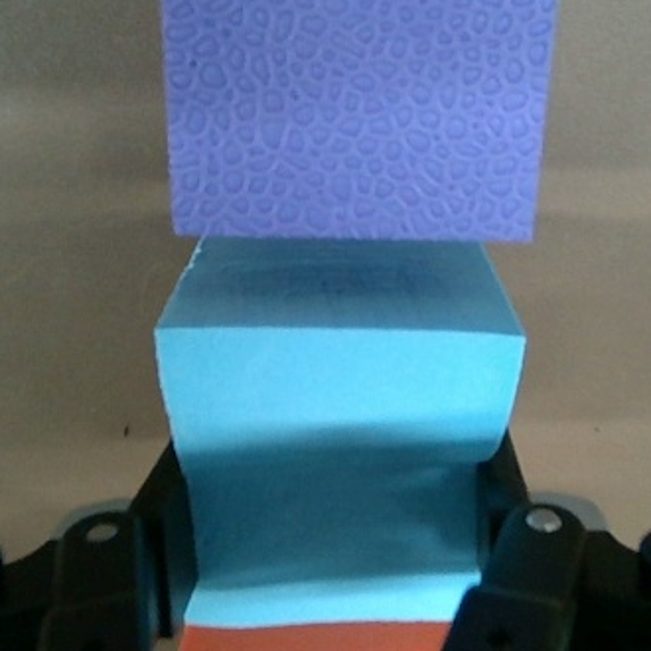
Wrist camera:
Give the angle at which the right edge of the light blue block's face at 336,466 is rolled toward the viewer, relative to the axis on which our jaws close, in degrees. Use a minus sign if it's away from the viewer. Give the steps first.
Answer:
Normal (right, down, forward): x=-0.02, y=0.45, z=-0.89
Line between the fingertips: x=1.00, y=-0.01, z=-0.08
Result: -3
